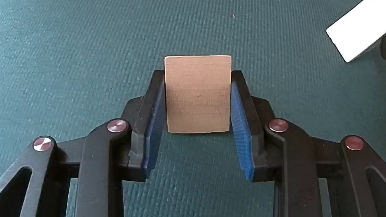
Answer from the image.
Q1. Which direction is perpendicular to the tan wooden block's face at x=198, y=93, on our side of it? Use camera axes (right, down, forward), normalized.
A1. (-0.03, 0.43, -0.90)

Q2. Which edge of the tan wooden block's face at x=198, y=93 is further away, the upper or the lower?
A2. the lower edge

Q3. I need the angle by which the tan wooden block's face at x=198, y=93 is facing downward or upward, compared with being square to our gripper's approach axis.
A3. upward by 11°

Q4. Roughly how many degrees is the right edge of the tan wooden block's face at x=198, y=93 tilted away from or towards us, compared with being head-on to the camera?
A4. 0°

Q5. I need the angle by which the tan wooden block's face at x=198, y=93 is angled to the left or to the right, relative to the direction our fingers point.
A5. 0°

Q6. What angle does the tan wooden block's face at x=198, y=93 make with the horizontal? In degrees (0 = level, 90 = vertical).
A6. 44°

